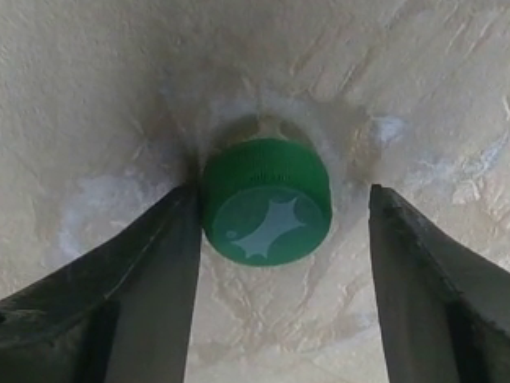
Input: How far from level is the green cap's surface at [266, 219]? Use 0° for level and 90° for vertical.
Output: 3°
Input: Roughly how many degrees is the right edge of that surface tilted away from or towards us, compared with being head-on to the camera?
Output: away from us by 6°
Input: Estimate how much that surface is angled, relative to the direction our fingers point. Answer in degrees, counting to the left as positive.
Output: -6
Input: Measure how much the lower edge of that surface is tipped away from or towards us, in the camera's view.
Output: away from us by 41°
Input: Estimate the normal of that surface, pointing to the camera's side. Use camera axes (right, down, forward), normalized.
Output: x=0.06, y=0.62, z=-0.78
